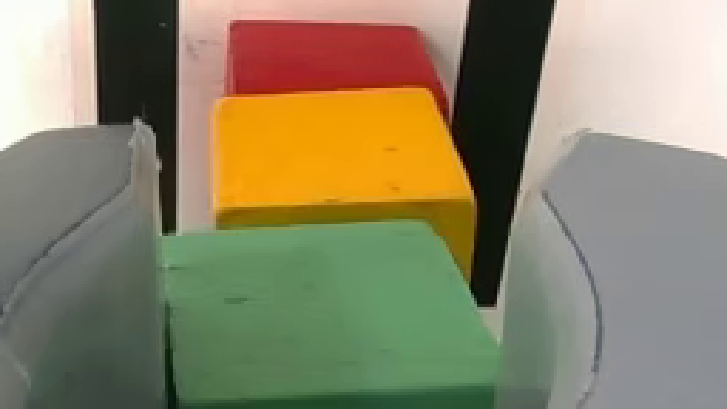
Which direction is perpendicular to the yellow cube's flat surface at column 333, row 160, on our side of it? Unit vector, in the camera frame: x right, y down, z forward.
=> x=0.03, y=-0.85, z=-0.52
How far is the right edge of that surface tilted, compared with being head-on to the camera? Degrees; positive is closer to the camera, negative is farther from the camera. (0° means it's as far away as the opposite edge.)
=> -1
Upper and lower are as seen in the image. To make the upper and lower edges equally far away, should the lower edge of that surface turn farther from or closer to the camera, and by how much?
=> turn it farther from the camera by 61 degrees
